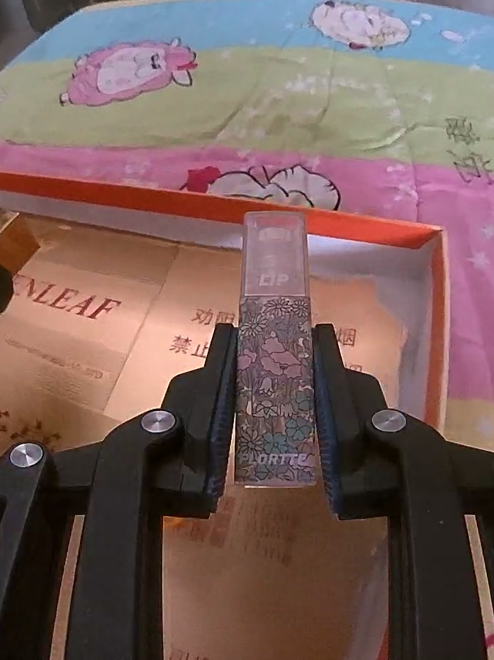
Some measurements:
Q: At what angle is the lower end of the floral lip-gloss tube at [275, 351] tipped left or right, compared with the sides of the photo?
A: 1° right
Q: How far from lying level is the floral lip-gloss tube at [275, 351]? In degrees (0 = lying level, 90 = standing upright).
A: 6°
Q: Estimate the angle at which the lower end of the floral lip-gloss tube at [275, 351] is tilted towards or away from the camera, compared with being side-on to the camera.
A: 20° towards
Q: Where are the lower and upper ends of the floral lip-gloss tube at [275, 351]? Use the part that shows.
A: [277, 488] and [274, 211]
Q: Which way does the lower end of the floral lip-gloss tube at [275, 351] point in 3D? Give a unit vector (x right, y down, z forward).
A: [-0.02, 0.93, -0.36]
